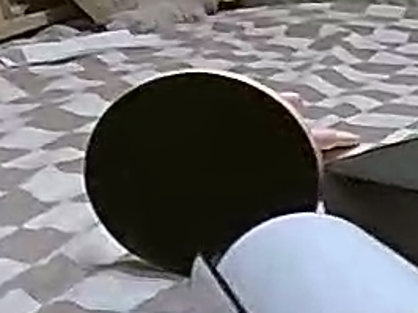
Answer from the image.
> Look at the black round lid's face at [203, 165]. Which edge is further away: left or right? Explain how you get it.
Normal (right, down, forward): (-0.26, 0.20, -0.94)
Result: left
